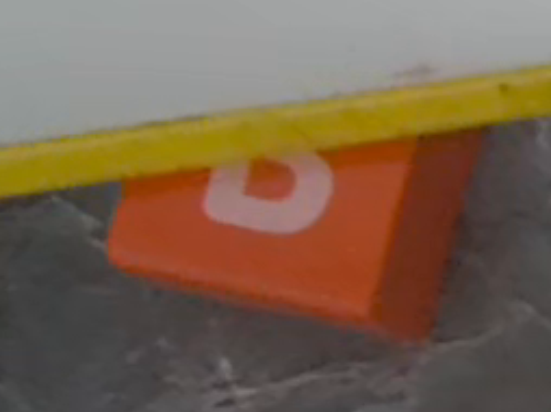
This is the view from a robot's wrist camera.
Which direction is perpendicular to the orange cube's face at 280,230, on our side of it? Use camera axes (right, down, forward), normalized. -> [-0.43, -0.24, -0.87]
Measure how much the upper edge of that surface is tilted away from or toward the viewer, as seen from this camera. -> 14 deg away
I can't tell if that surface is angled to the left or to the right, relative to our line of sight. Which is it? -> left
